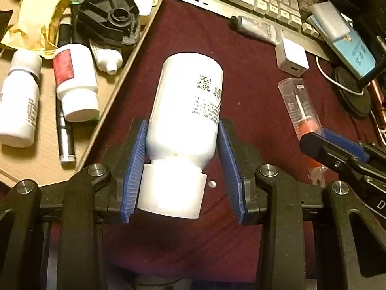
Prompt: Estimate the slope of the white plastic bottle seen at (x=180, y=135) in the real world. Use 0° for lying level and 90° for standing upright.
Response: 9°.

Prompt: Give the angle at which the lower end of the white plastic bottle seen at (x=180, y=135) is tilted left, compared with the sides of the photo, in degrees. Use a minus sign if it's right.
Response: 10

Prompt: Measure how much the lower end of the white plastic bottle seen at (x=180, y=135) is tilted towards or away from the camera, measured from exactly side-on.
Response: Towards by 17°.

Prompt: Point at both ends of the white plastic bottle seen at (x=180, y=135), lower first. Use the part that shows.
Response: (x=165, y=216) and (x=195, y=52)

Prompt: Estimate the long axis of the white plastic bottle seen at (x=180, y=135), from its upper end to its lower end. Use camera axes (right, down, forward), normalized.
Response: x=-0.15, y=0.96, z=-0.22

